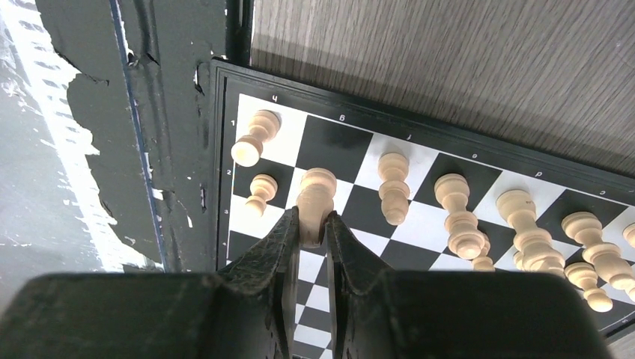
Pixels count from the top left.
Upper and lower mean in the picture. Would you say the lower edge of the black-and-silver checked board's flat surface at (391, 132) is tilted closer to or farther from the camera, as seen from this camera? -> farther
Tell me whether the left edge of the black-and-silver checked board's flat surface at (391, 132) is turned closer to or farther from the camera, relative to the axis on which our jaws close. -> farther
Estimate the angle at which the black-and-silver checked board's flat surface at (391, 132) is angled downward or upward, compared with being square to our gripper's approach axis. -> up by 12 deg
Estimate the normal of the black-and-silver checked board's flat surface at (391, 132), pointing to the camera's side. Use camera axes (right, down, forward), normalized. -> [-0.15, 0.61, -0.78]
